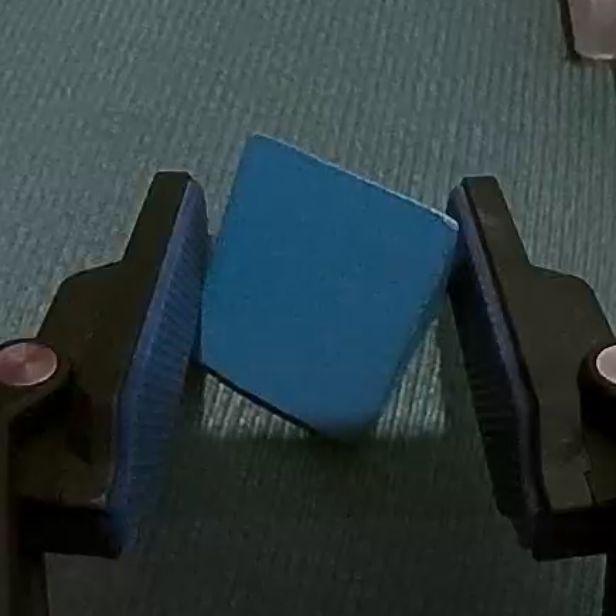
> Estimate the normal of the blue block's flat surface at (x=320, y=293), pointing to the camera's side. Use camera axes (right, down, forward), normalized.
(-0.30, 0.13, -0.95)
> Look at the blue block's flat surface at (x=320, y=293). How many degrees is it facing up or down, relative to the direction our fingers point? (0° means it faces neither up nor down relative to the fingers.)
up by 30 deg
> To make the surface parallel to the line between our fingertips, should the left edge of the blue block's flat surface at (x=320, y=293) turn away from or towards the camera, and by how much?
turn it towards the camera by 18 deg
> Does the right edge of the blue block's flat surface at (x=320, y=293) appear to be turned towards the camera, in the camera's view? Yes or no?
yes
